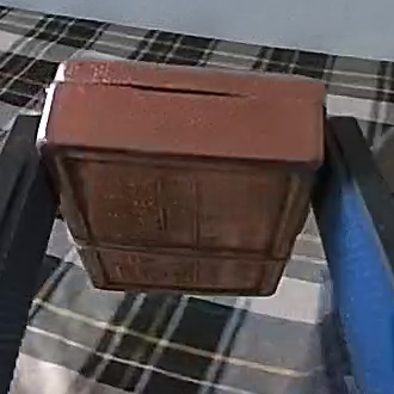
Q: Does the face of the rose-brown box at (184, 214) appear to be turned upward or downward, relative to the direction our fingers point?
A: Down
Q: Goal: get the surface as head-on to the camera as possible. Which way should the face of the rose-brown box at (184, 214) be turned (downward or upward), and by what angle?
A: Turn it 61 degrees up
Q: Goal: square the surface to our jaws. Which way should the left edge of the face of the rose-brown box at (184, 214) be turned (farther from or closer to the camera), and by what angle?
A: Turn it 4 degrees closer to the camera
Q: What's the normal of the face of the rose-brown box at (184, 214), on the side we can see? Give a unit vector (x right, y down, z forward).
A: [-0.06, 0.86, -0.50]
